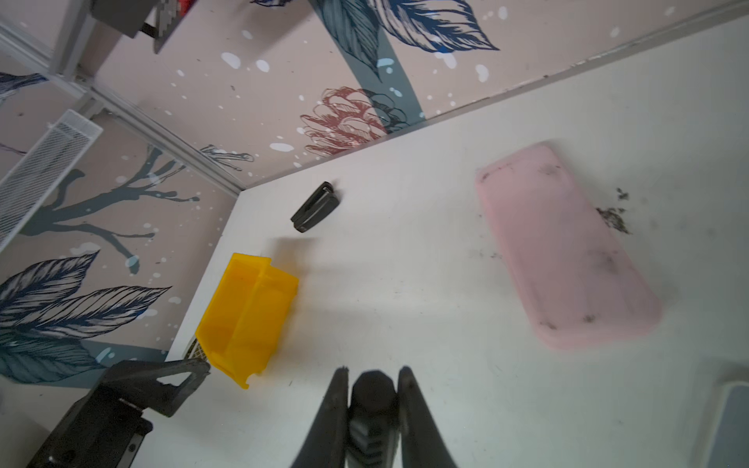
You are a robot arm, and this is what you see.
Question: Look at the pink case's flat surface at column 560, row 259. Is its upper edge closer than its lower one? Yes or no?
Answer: No

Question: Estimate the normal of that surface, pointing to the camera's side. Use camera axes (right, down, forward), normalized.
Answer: x=-0.54, y=-0.44, z=-0.72

